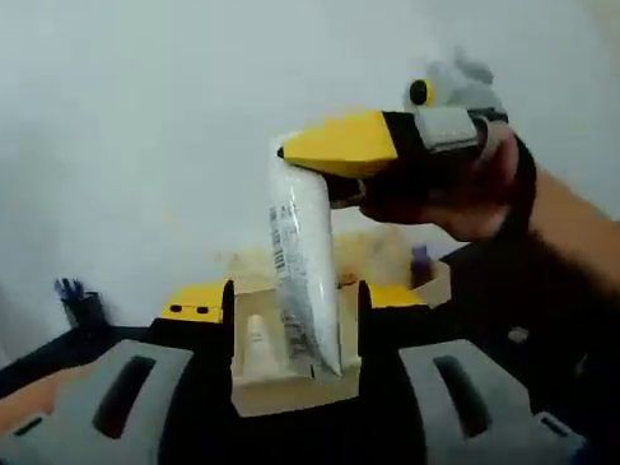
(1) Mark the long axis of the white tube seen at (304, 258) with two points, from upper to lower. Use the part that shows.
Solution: (288, 137) and (320, 378)
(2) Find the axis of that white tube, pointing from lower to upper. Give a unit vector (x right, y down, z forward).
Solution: [-0.14, -0.96, 0.25]
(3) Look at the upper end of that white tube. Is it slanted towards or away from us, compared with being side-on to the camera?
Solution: away
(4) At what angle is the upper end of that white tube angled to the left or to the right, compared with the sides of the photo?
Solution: 8 degrees left
